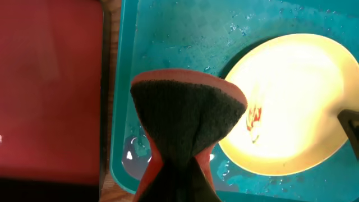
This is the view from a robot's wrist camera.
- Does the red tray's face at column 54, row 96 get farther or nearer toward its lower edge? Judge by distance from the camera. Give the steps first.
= Normal (right, down, forward): x=0.01, y=0.29, z=-0.96
Result: Farther.
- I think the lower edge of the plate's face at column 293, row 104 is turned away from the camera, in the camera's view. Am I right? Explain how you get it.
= Normal (right, down, forward): x=0.00, y=0.31, z=-0.95
Result: Yes.
